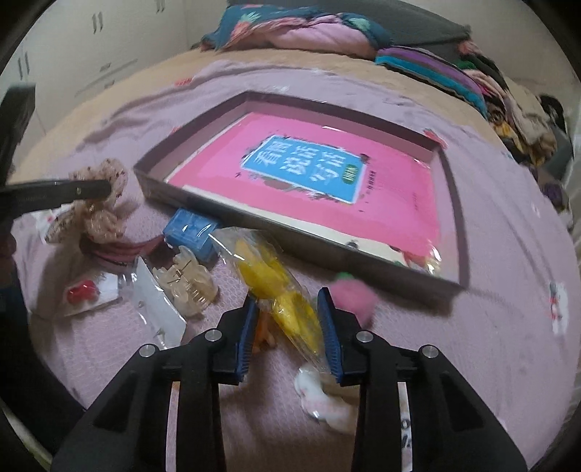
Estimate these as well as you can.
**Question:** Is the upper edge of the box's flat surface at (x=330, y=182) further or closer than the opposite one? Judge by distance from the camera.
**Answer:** Further.

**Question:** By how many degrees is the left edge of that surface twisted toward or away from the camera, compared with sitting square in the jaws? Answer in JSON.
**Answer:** {"direction": "toward", "degrees": 2}

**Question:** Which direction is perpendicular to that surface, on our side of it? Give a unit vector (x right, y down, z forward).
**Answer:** x=0.05, y=-0.58, z=-0.82

